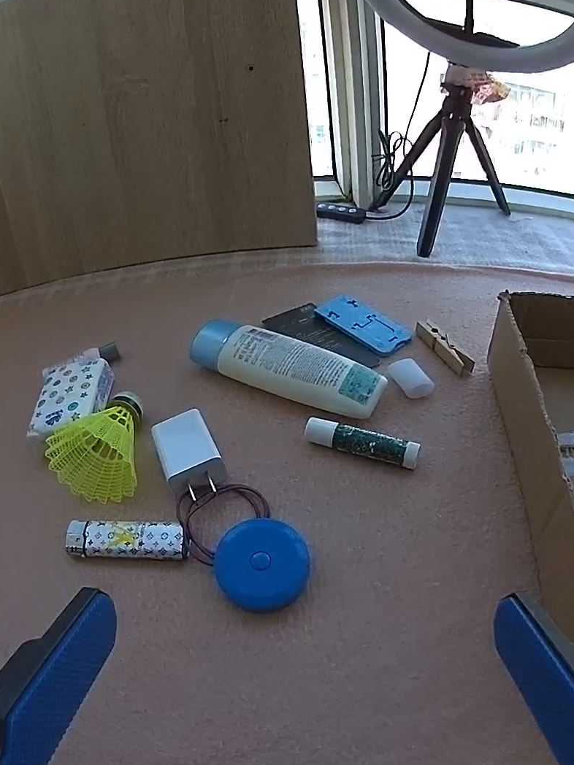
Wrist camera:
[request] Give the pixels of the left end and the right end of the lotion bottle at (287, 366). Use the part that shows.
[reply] (193, 333) and (381, 401)
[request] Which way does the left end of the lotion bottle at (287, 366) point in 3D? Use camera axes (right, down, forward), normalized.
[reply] [-0.86, -0.33, 0.40]
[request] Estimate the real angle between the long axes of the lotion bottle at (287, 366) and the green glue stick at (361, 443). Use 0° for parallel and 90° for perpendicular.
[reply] 7 degrees
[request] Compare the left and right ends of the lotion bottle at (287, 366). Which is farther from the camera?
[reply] the left end
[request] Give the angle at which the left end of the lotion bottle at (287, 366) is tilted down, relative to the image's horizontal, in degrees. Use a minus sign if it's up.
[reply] -20
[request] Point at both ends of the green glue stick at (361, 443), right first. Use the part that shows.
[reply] (418, 459) and (305, 427)
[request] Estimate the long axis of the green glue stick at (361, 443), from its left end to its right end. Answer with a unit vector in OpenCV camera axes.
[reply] [0.90, 0.21, -0.37]
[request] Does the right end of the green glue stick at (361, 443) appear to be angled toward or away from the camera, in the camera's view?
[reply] toward the camera
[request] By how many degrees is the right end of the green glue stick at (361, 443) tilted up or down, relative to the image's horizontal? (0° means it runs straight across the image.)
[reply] down by 16 degrees
